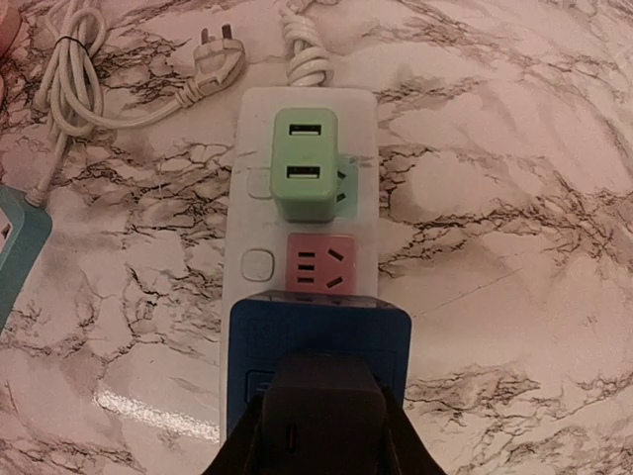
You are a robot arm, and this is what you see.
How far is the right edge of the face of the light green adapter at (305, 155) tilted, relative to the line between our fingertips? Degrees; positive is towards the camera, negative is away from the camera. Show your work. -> Normal (right, down, forward): [0.02, -0.11, -0.99]
Line between the fingertips: [1.00, -0.01, 0.02]
Result: 0
